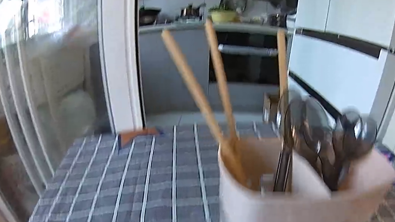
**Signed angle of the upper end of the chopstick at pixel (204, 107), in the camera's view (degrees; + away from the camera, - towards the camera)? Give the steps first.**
Ends: upper (163, 30); lower (245, 186)
Axis, lower to upper (right, down, forward): x=-0.46, y=-0.88, z=0.05
Result: 3

